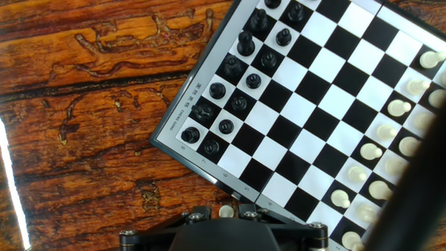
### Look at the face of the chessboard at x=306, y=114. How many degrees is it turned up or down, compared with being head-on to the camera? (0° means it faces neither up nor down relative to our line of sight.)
2 deg up

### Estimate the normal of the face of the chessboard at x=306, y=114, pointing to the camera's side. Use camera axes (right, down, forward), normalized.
(-0.10, -0.01, -1.00)

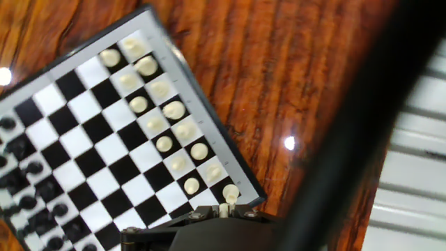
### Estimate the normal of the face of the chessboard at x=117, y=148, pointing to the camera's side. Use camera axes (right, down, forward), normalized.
(0.01, 0.06, -1.00)

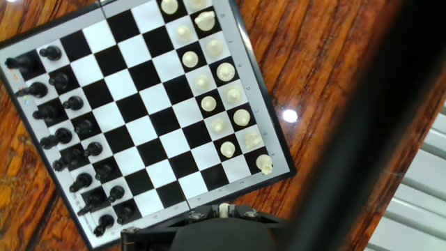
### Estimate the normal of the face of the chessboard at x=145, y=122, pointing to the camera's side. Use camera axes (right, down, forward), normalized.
(0.01, 0.18, -0.98)

